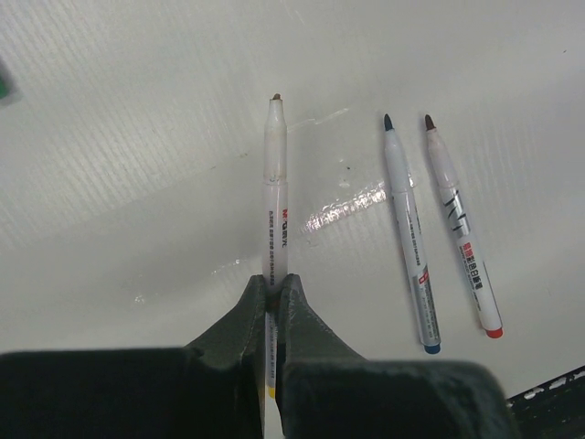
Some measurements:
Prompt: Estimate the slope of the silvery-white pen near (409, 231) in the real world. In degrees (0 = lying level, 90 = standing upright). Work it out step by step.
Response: Ends: lower (433, 353); upper (386, 114)
Axis, upper to lower (right, down, forward): (0.28, 0.91, 0.31)
Up: (0.13, 0.31, -0.94)
Result: 2°

